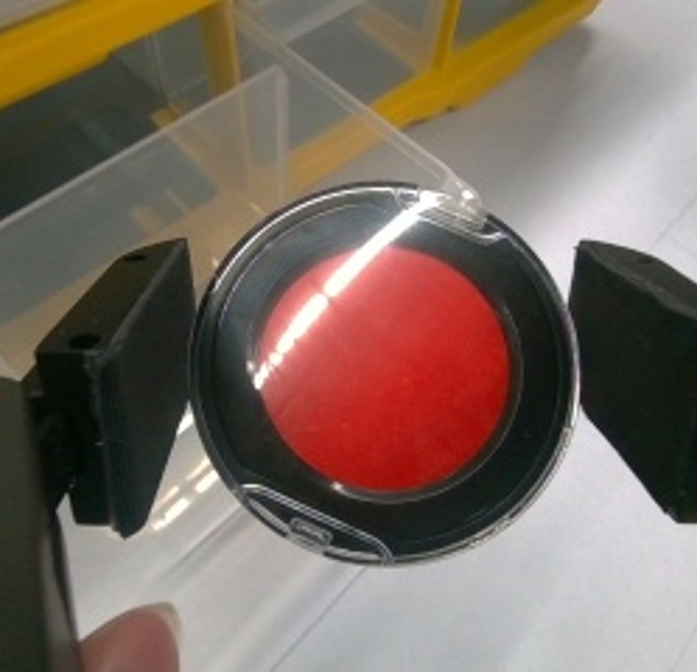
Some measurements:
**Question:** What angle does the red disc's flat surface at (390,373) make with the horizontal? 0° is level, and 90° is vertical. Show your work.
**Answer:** Normal (right, down, forward): x=0.00, y=-0.22, z=-0.97
Up: x=0.06, y=-0.50, z=-0.86
Result: 18 deg

